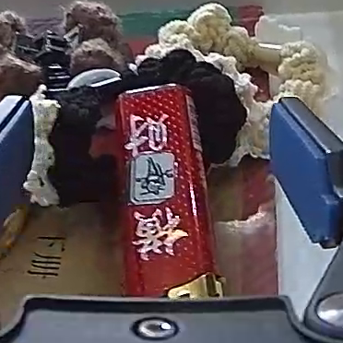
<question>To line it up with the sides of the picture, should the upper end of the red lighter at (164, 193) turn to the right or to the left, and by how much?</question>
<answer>turn it 3° right</answer>
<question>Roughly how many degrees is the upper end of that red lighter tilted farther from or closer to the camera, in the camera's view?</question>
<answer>29° farther</answer>
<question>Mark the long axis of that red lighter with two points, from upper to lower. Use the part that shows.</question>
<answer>(159, 86) and (169, 300)</answer>
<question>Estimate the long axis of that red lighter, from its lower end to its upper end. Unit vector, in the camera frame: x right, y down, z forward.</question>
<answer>(-0.05, -0.86, 0.51)</answer>
